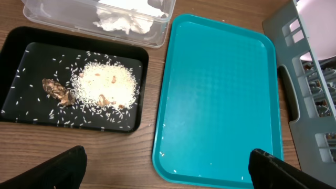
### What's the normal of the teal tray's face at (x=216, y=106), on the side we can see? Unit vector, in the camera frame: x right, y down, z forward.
x=0.20, y=-0.29, z=-0.94

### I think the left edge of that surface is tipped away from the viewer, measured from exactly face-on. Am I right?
No

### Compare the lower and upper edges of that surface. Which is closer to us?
Lower

